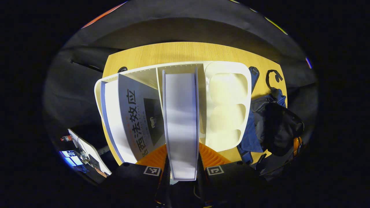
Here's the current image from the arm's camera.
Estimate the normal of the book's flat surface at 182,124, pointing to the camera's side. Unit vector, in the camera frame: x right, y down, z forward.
[0.03, 0.01, -1.00]
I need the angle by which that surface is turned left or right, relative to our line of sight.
0°
